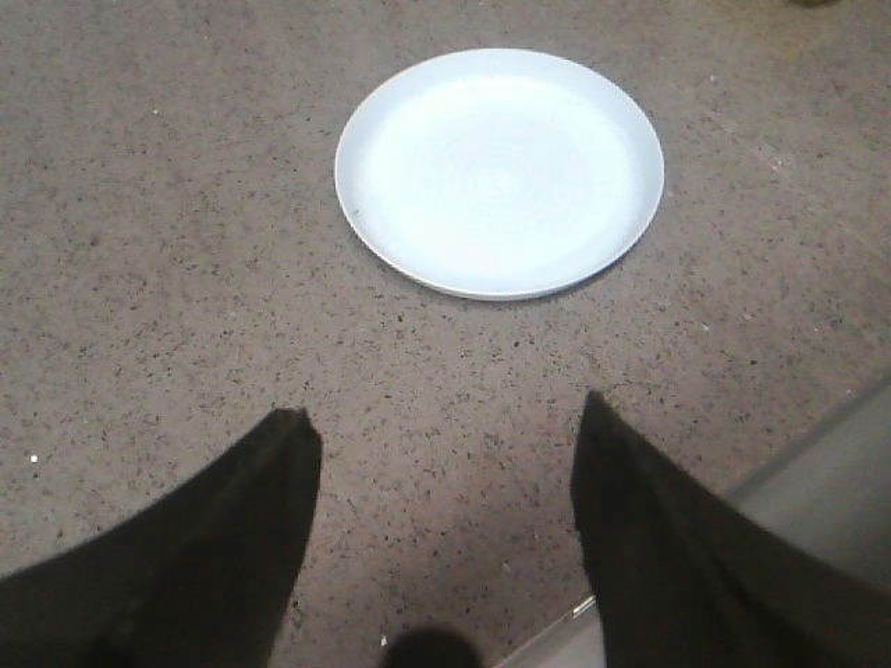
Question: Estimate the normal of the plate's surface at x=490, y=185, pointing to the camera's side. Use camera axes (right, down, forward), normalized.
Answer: [-0.02, -0.47, -0.88]

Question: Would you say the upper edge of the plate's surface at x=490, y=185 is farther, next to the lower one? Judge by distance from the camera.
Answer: Yes

